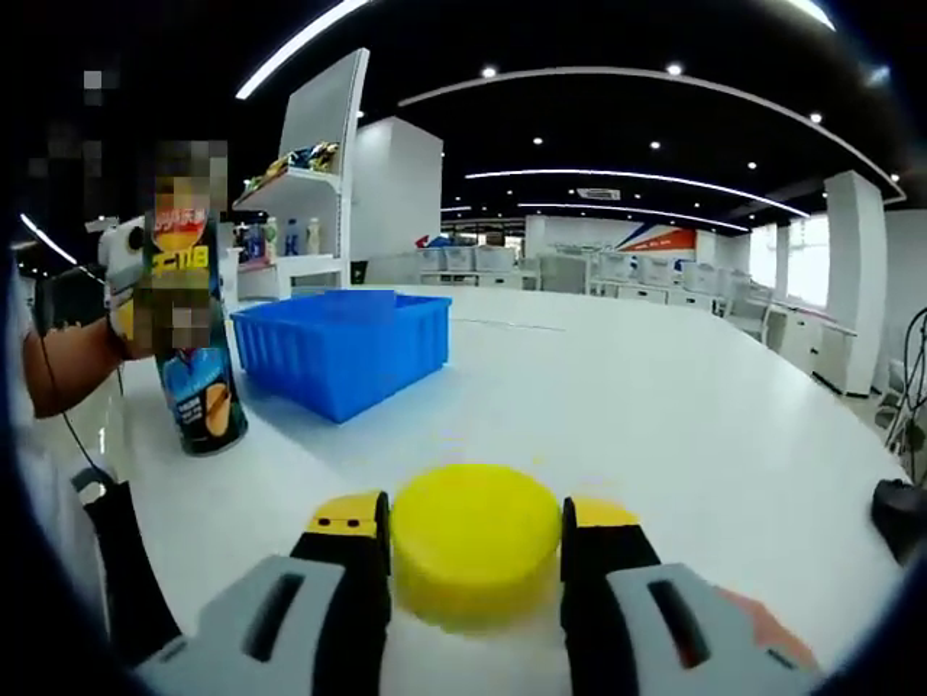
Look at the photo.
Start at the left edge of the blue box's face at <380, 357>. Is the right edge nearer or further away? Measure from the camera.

Further away

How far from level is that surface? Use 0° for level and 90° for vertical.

85°

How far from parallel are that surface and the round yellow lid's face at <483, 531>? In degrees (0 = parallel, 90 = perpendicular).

88°

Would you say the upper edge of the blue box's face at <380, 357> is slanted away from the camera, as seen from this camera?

No

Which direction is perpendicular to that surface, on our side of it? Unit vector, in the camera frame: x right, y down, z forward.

[0.86, 0.24, -0.45]

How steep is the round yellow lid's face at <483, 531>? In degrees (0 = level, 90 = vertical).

4°

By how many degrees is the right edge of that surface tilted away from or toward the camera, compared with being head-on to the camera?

4° away from the camera

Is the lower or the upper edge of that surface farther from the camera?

The upper edge

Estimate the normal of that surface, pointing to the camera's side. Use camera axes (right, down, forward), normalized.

[0.02, -0.93, -0.36]

